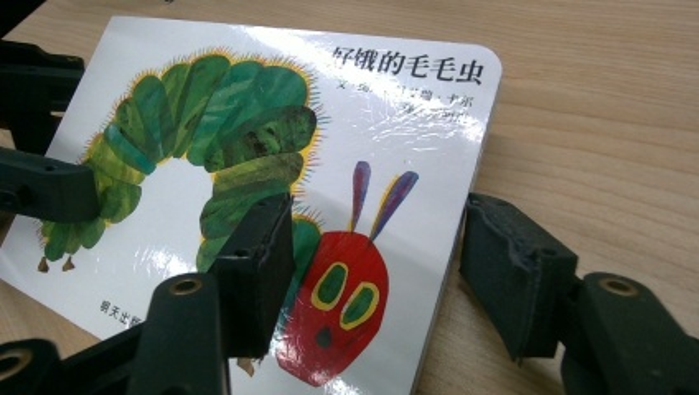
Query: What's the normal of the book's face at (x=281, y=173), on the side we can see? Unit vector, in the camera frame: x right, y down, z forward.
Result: (-0.32, -0.23, -0.92)
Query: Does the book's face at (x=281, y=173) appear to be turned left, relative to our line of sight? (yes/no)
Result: Yes
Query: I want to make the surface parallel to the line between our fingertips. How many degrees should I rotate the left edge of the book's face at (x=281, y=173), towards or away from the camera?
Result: Turn it 19° towards the camera
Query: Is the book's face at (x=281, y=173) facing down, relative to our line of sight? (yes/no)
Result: No
